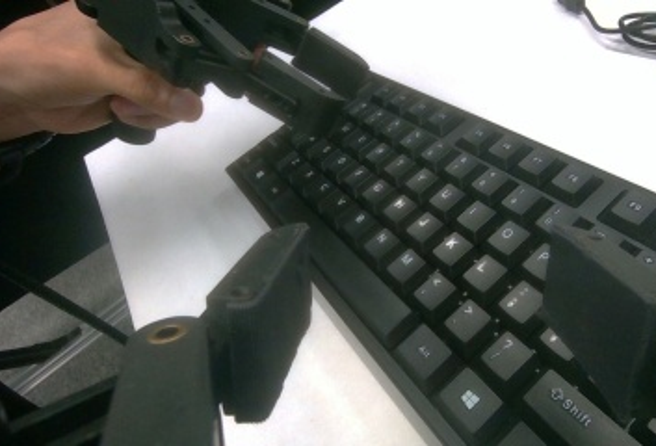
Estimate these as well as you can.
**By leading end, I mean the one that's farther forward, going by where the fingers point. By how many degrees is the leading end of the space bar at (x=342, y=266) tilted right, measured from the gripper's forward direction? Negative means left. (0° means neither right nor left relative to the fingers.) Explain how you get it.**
Ends: upper (x=283, y=193); lower (x=402, y=339)
Axis, lower to upper (right, down, forward): (-0.44, -0.50, 0.74)
Fingers: (0.14, -0.31, 0.94)
Result: -35

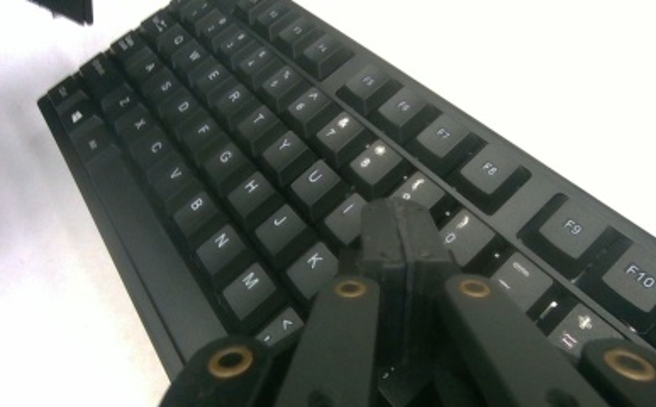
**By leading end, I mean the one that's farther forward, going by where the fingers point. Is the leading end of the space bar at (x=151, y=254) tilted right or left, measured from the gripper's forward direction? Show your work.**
Ends: upper (x=93, y=152); lower (x=206, y=349)
Axis, lower to upper (right, down, forward): (-0.61, -0.61, 0.51)
Fingers: (0.07, -0.31, 0.95)
Result: left

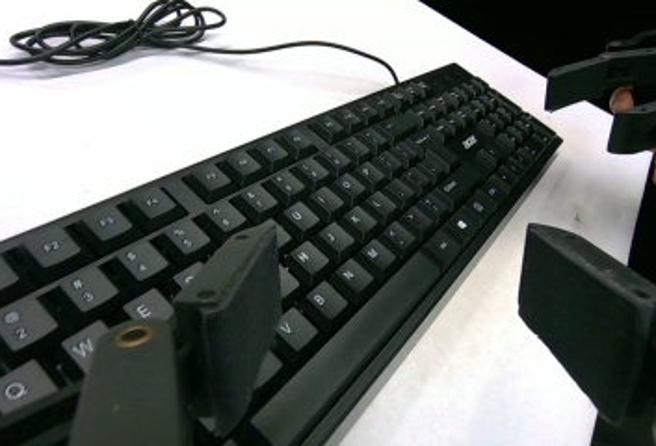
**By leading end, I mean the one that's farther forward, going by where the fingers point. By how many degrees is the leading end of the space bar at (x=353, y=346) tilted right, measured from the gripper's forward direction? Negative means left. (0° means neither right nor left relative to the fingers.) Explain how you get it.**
Ends: upper (x=429, y=260); lower (x=266, y=444)
Axis, lower to upper (right, down, forward): (0.63, -0.46, 0.63)
Fingers: (0.09, -0.30, 0.95)
Result: 35

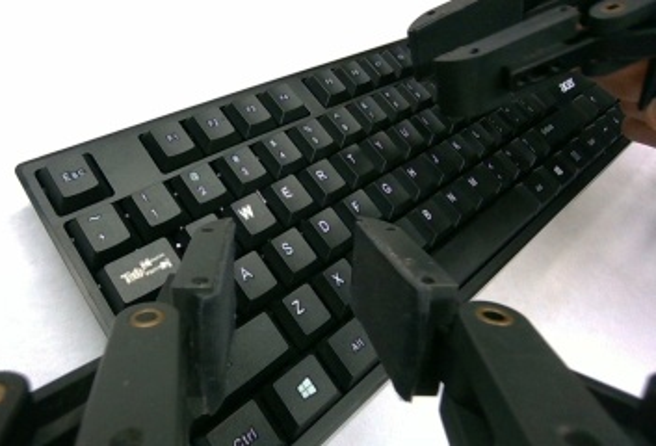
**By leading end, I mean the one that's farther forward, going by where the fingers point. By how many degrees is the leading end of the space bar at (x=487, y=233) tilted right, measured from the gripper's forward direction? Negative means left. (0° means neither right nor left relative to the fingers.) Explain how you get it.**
Ends: right (x=532, y=193); left (x=446, y=270)
Axis, left to right (right, down, forward): (0.69, -0.43, 0.58)
Fingers: (-0.15, -0.30, 0.94)
Result: 53

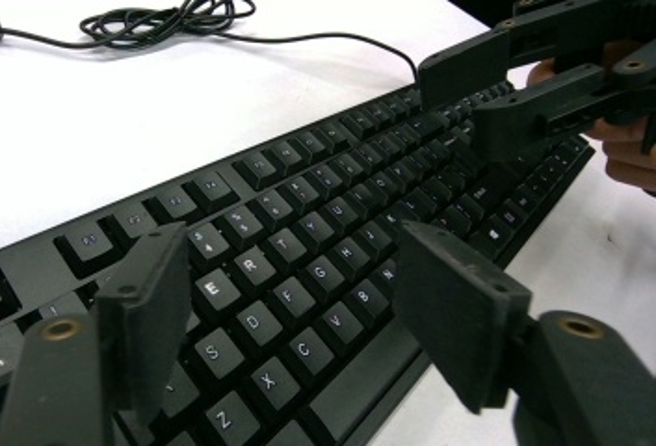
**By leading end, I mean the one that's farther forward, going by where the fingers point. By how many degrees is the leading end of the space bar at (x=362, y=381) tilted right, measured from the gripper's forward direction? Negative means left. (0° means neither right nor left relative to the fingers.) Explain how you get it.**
Ends: upper (x=410, y=330); lower (x=312, y=434)
Axis, lower to upper (right, down, forward): (0.61, -0.38, 0.69)
Fingers: (-0.15, -0.30, 0.94)
Result: 47

